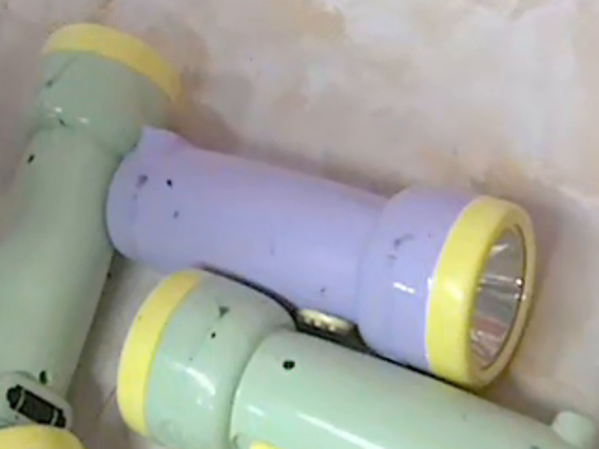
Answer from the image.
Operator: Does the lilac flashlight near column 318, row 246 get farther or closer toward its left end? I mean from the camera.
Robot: Farther.
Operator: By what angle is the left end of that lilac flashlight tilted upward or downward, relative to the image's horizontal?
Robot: 18 degrees up.
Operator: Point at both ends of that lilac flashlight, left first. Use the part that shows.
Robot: column 111, row 179 and column 528, row 315
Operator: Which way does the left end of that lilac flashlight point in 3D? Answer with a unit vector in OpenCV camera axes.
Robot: x=-0.81, y=-0.24, z=0.54
